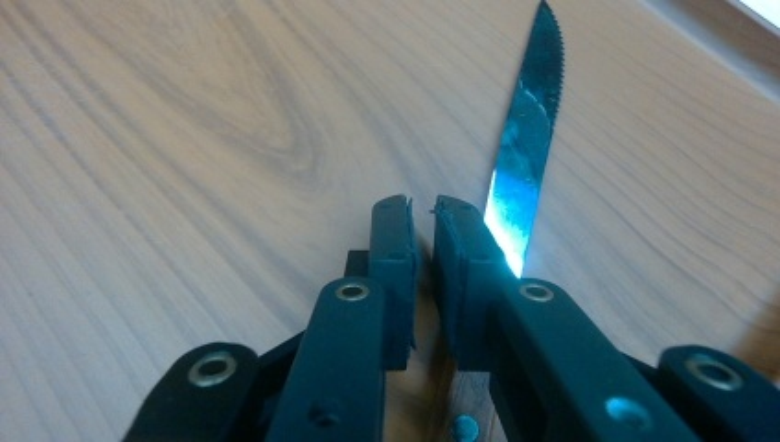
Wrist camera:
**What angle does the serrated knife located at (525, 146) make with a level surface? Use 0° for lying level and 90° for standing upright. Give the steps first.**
Ends: upper (555, 1); lower (499, 271)
Axis, lower to upper (right, down, forward): [0.29, -0.90, 0.33]
Up: [0.04, -0.33, -0.94]
Result: 0 degrees

